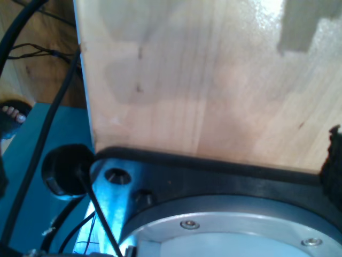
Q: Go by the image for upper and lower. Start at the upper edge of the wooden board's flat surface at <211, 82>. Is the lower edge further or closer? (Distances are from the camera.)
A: Further
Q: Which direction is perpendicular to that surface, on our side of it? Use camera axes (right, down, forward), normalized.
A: [-0.12, 0.69, -0.71]
